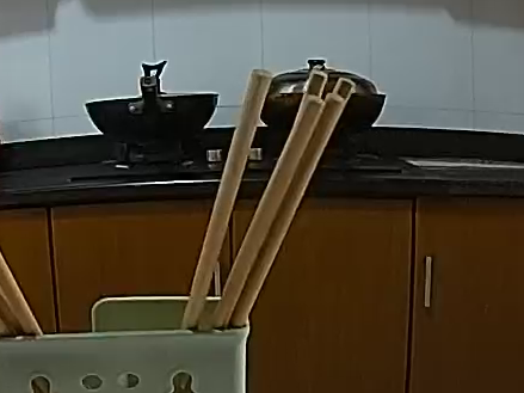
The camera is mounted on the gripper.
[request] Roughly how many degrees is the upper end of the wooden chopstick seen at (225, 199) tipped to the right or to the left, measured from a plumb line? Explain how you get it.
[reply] Ends: upper (262, 70); lower (188, 329)
Axis, lower to upper (right, down, forward): [0.27, -0.85, -0.45]
Up: [0.00, -1.00, -0.09]
Result: 16° right
